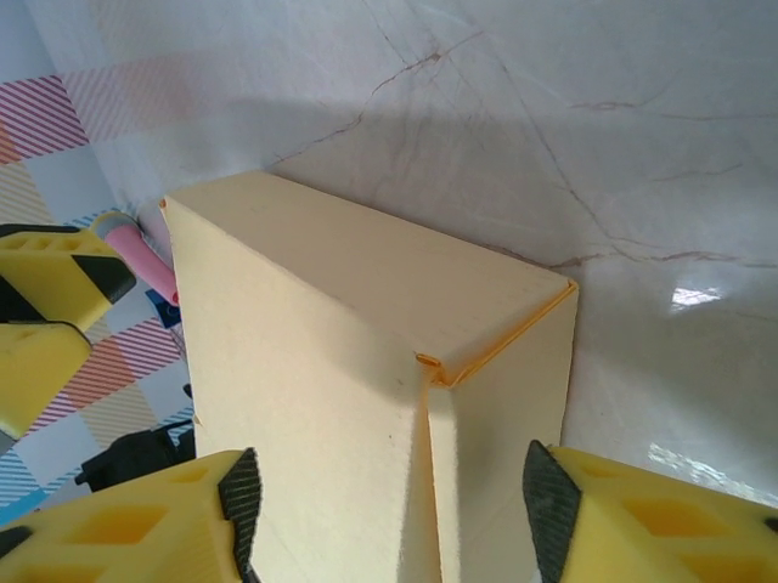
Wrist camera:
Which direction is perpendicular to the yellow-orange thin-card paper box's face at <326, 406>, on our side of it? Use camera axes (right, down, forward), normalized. x=-0.75, y=0.27, z=-0.60
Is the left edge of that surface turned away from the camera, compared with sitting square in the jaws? Yes.
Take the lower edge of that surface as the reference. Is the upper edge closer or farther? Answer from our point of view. Closer.
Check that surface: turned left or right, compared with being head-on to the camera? Left.
